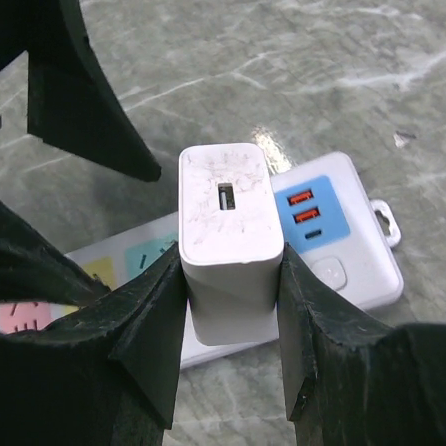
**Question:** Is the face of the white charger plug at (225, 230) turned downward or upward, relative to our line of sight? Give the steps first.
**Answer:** Normal (right, down, forward): (-0.02, -0.63, -0.77)
Result: Up

